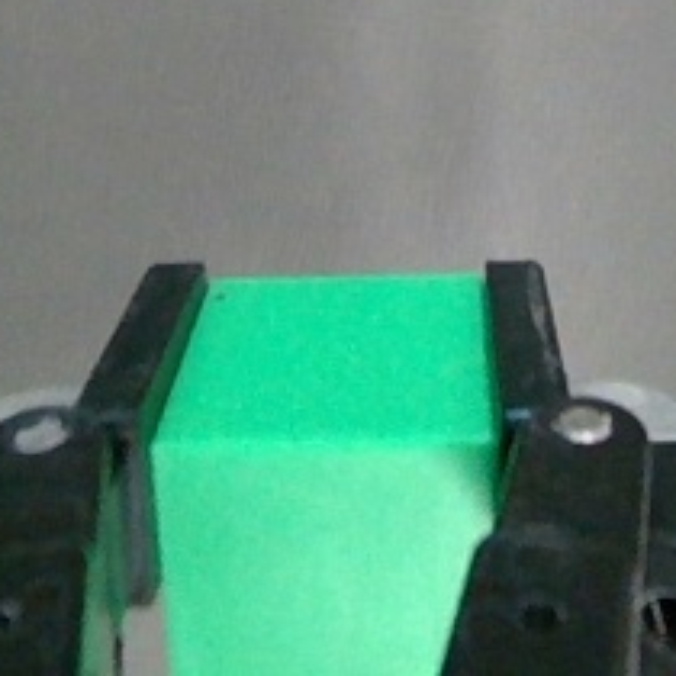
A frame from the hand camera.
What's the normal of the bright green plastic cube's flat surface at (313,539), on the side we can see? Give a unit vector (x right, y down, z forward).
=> x=-0.01, y=0.50, z=-0.87
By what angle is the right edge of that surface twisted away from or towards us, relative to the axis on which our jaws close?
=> 3° away from us
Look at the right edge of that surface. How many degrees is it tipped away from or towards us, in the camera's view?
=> 1° towards us
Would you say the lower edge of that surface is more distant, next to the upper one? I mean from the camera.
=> yes
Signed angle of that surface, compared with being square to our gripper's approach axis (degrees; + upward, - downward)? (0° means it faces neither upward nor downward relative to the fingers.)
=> -6
